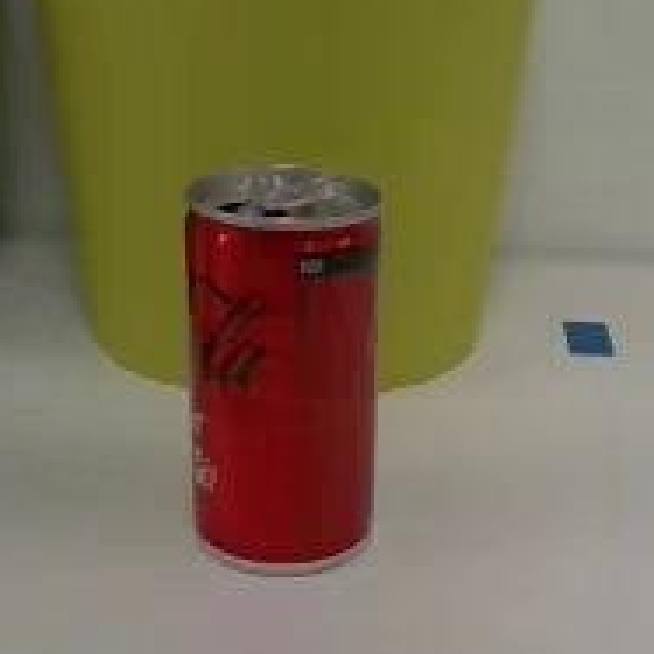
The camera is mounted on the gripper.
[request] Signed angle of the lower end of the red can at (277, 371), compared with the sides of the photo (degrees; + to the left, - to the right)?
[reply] 1
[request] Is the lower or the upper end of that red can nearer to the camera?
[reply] Upper
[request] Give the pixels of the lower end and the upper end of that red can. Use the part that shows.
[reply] (272, 570) and (282, 166)
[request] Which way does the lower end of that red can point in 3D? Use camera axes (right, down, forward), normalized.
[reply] (-0.05, 0.92, 0.40)
